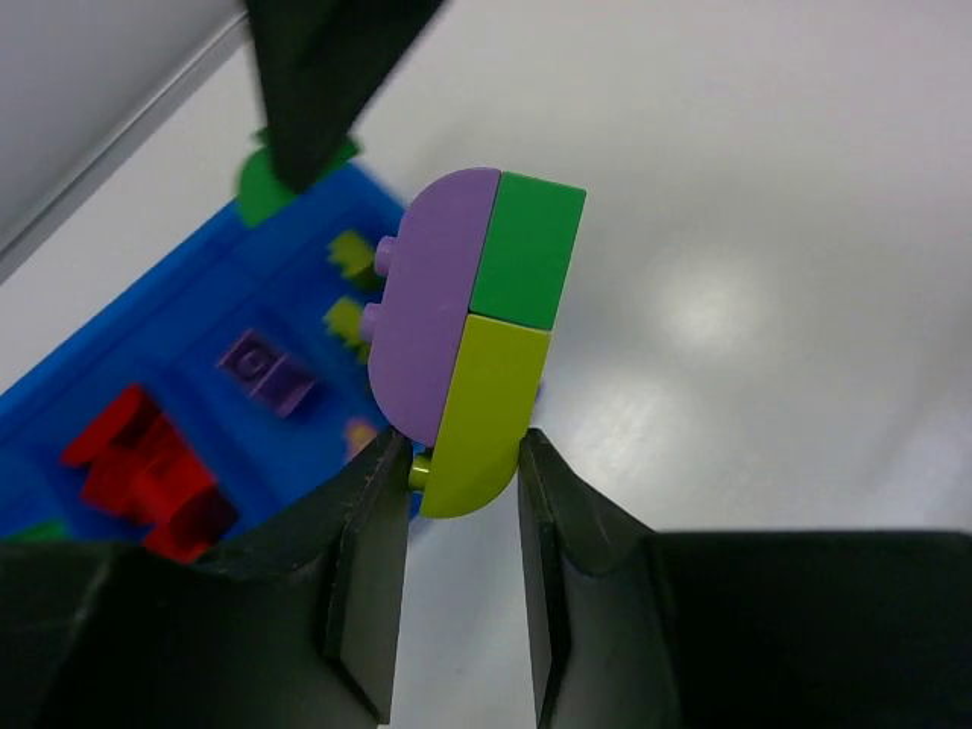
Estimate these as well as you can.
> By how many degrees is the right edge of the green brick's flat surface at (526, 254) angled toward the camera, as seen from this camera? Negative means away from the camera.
-4
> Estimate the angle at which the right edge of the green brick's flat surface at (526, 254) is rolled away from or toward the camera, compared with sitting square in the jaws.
Away by 1°.
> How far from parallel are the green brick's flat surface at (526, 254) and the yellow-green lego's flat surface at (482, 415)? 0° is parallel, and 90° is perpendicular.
2°.
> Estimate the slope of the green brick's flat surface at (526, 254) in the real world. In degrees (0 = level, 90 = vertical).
24°.
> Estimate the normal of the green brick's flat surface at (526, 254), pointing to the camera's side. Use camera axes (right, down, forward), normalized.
(0.01, 0.08, -1.00)
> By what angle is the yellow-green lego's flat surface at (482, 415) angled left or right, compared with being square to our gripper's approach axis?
Right by 3°.
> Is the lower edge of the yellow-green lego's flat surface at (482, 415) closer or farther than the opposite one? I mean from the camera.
Farther.
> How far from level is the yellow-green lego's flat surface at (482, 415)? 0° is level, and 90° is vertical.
26°.
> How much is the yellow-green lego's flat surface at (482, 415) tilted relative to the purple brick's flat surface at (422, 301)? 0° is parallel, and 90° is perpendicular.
6°.
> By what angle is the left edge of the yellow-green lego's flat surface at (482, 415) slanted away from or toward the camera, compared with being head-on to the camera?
Toward by 1°.
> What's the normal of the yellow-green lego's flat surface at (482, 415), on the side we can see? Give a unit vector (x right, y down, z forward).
(0.03, 0.11, -0.99)
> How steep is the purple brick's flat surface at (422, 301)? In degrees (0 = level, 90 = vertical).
22°.
